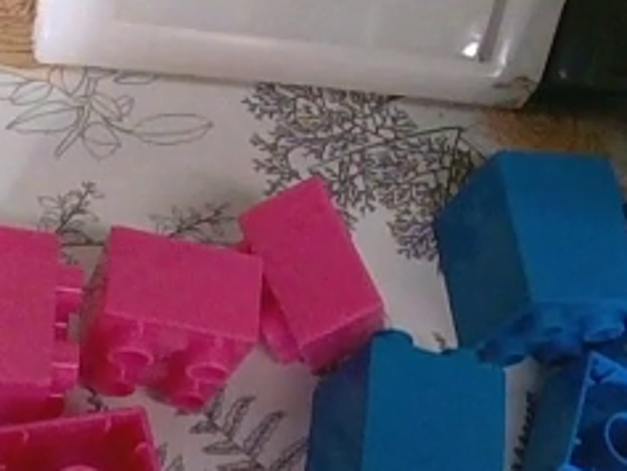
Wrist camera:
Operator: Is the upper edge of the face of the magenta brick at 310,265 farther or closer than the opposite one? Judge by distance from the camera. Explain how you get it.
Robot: Normal (right, down, forward): (-0.05, -0.34, -0.94)
Result: Farther.
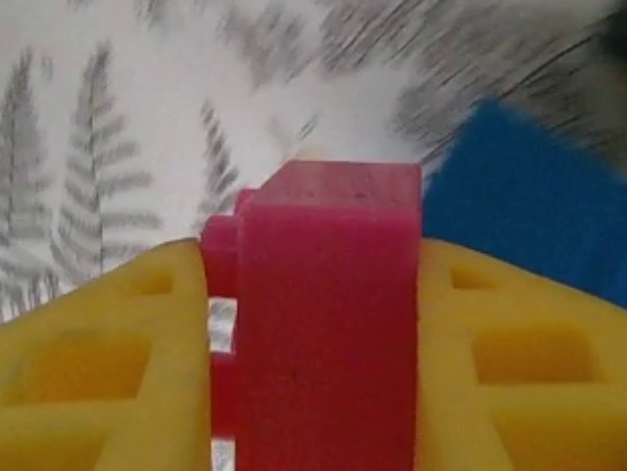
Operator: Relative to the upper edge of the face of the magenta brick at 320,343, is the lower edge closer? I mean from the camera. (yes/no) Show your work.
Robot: Normal (right, down, forward): (-0.10, 0.29, -0.95)
Result: No.
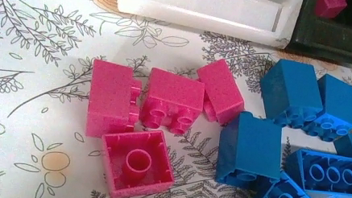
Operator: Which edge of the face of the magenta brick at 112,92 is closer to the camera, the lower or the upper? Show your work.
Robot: Normal (right, down, forward): (0.26, -0.47, -0.84)
Result: Lower.
